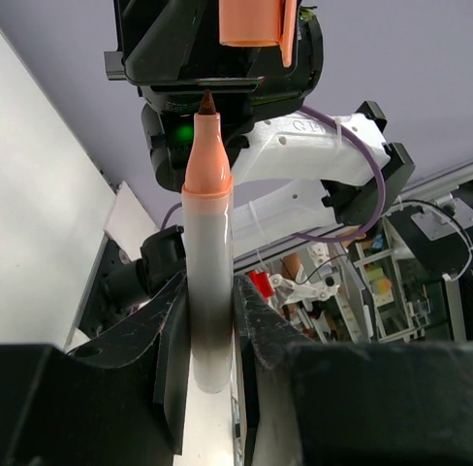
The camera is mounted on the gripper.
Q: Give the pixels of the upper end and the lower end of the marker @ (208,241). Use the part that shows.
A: (206,90) and (211,392)
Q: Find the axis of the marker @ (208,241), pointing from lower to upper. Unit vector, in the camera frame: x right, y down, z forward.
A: [0.01, -0.93, -0.37]
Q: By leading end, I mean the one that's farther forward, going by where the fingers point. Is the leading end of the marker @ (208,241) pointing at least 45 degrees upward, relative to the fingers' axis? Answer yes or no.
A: Yes
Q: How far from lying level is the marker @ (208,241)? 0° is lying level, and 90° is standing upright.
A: 25 degrees
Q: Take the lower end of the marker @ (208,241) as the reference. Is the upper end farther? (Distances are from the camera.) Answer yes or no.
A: No
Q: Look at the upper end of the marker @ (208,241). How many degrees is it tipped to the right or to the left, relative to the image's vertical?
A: Left by 1 degree
